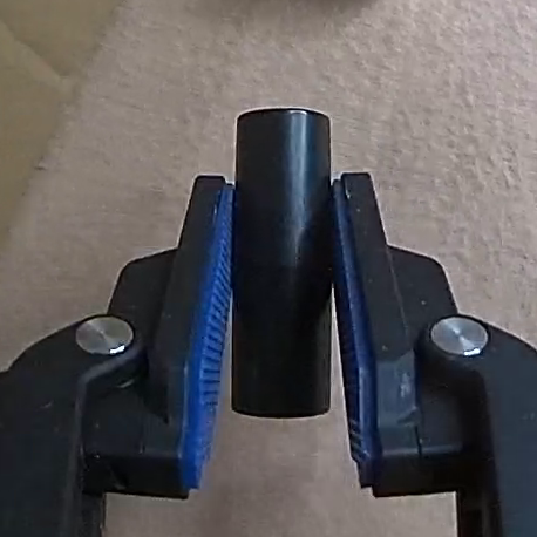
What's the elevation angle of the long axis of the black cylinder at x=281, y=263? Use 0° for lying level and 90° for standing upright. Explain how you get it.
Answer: Ends: upper x=287, y=109; lower x=275, y=417
Axis, lower to upper (right, down, forward): [0.04, -1.00, -0.07]
Up: [-0.16, -0.09, -0.98]
Result: 9°
